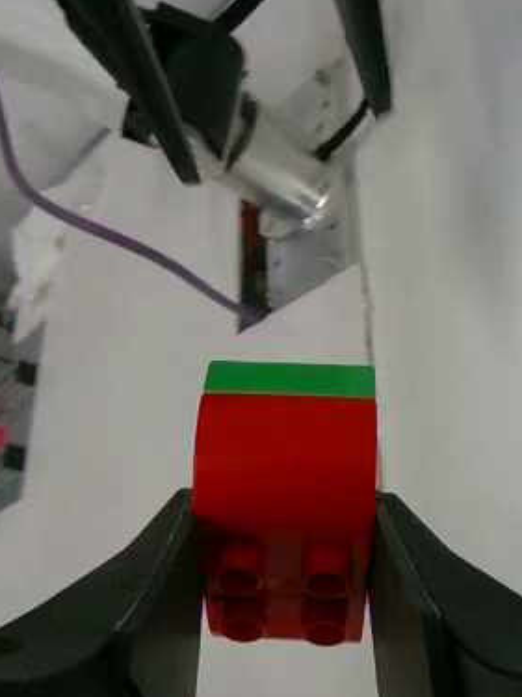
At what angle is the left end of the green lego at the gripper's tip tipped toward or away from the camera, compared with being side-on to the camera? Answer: 3 degrees away
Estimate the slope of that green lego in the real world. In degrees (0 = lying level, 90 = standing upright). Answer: 44 degrees
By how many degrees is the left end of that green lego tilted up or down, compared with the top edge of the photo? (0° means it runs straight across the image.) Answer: 2 degrees up
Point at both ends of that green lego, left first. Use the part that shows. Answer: 205,377 and 374,382
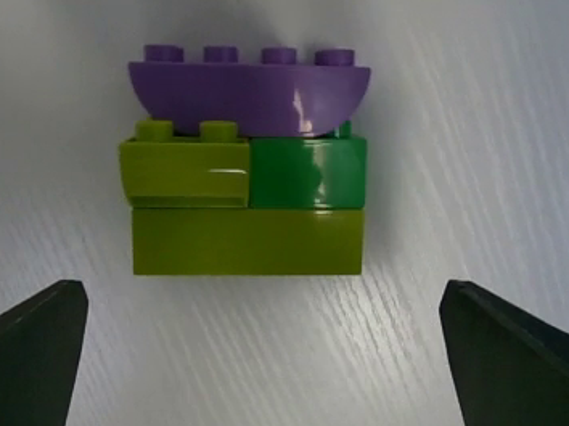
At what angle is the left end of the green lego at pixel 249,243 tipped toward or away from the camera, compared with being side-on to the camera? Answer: 2 degrees toward
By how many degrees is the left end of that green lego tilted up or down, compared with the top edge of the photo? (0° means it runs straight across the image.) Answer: 1 degree down
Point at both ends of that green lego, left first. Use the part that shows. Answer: 132,245 and 364,242
